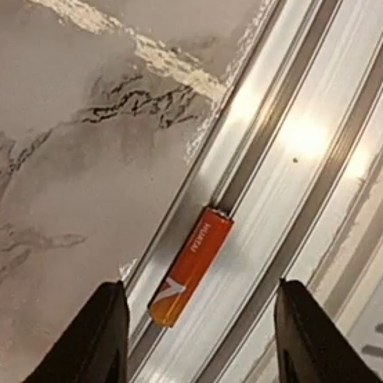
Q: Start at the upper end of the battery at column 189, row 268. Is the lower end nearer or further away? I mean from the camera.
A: further away
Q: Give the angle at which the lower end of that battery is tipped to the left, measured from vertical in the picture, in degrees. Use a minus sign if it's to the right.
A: 30
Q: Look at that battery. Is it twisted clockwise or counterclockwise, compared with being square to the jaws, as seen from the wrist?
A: CW
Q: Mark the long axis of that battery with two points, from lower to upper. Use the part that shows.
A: column 156, row 323 and column 221, row 212
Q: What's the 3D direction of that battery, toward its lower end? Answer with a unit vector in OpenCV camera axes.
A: (-0.47, 0.87, 0.14)
